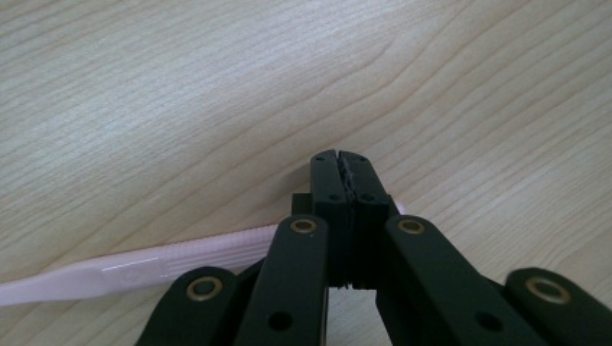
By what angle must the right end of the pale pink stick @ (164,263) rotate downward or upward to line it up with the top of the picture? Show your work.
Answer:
Ends: right (278,238); left (0,298)
Result: Turn it 12° down
